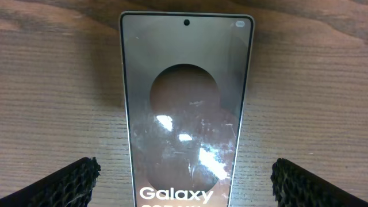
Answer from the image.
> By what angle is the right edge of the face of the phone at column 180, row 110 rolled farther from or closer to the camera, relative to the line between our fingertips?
1 deg farther from the camera
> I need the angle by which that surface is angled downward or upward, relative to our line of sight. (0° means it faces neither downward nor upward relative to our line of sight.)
22 deg downward
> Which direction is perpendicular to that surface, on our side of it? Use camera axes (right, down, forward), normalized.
[0.01, 0.34, -0.94]
